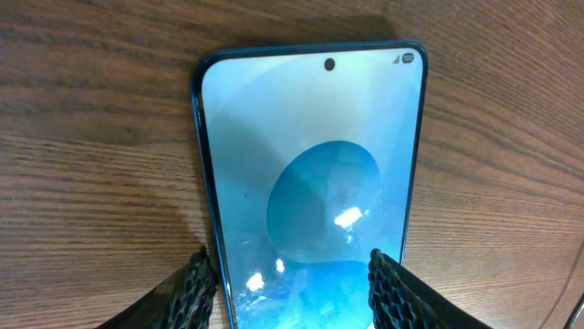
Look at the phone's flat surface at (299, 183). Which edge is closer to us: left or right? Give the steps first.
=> Normal (right, down, forward): (0.36, 0.34, -0.87)
Result: The left edge.
